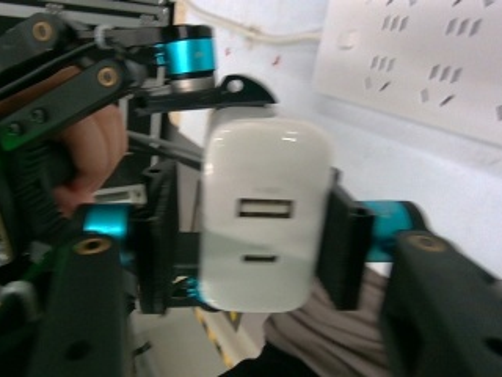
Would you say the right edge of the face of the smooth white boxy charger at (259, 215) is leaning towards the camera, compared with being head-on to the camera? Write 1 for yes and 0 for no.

0

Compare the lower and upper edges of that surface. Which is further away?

Lower.

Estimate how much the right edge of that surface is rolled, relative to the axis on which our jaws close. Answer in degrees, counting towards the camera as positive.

-1

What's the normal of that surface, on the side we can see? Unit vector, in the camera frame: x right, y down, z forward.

(0.15, 0.28, -0.95)

